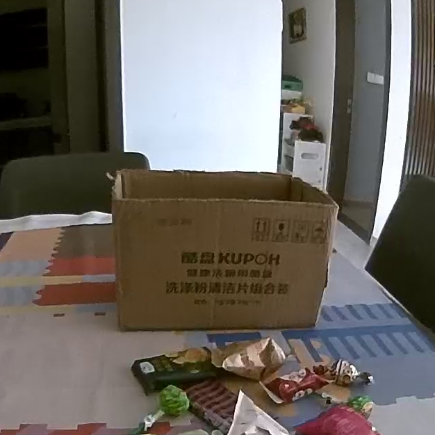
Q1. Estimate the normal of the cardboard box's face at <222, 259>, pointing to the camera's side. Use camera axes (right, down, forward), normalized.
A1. (0.14, 0.32, -0.94)

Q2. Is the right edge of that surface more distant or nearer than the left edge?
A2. More distant

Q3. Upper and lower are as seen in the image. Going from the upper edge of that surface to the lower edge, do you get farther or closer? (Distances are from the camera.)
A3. Farther

